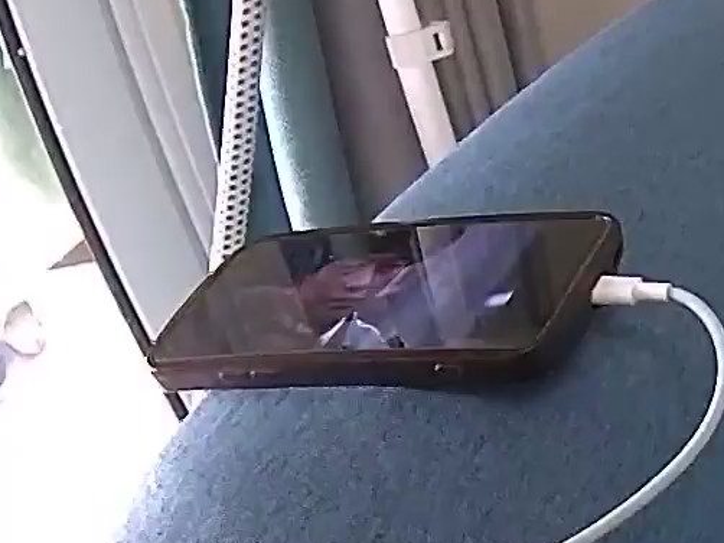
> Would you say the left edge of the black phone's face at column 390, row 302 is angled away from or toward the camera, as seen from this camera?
away from the camera
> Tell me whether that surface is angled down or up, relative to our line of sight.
up
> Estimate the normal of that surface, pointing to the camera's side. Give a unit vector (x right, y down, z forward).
(-0.34, -0.81, -0.48)
